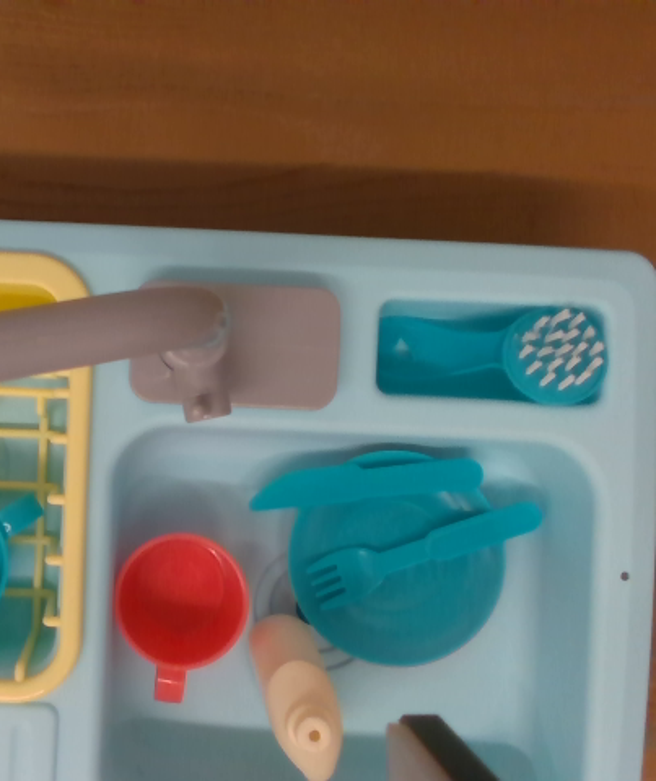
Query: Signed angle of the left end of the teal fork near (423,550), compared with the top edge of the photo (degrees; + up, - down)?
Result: -18
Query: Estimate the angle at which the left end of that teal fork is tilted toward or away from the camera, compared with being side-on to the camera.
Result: toward the camera by 5°
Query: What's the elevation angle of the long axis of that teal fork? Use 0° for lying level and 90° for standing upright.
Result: 7°
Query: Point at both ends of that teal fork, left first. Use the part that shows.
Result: (312,587) and (541,511)
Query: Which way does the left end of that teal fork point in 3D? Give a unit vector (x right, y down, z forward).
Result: (-0.94, 0.34, -0.06)
